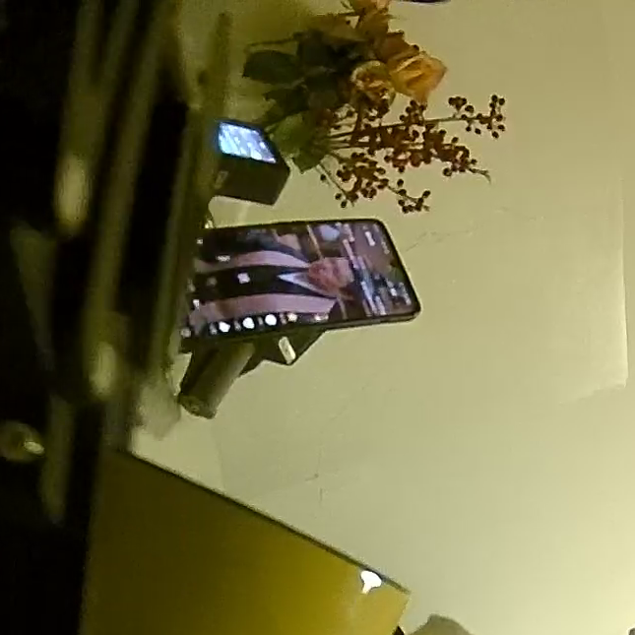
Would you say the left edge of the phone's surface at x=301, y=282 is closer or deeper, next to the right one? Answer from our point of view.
closer
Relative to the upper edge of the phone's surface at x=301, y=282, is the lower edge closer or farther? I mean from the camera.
closer
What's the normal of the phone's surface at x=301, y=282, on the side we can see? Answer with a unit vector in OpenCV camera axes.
(0.39, -0.47, -0.79)
